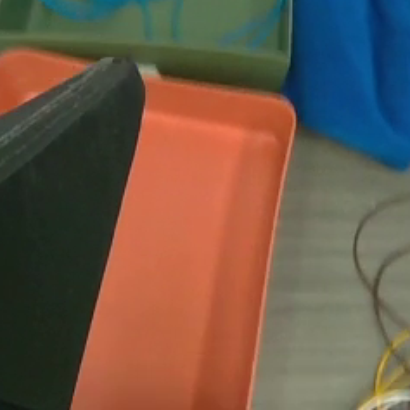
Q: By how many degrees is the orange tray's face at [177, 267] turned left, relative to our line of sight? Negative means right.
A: 3
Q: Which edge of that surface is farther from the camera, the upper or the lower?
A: Upper.
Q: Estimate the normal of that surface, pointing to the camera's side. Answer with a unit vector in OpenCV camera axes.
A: [-0.02, -0.23, -0.97]
